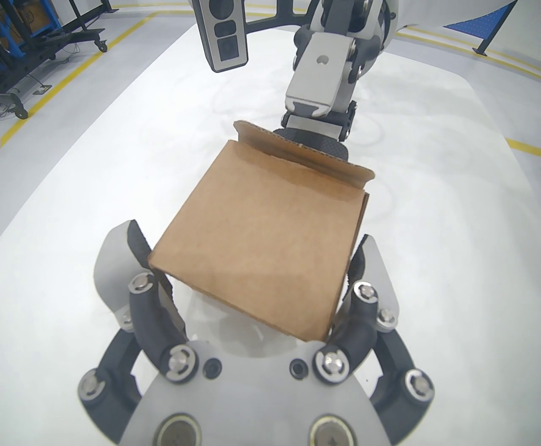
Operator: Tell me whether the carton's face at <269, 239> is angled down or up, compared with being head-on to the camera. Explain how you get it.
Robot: Normal (right, down, forward): x=0.14, y=-0.45, z=-0.88
Result: Up.
